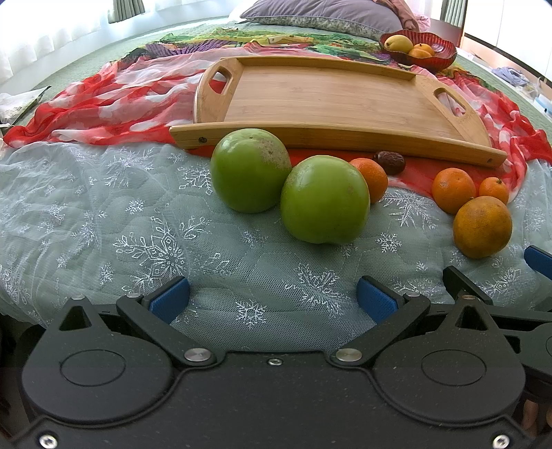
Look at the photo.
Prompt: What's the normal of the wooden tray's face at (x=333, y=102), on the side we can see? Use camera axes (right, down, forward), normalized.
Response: [0.00, -0.61, -0.79]

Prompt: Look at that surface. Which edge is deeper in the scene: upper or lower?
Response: Upper.

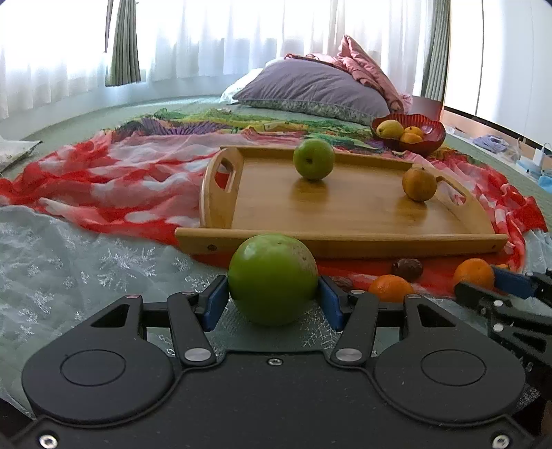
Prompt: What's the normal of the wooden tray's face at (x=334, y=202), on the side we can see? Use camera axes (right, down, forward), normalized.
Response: [0.07, -0.83, -0.56]

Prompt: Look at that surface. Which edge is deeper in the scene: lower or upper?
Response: Upper.

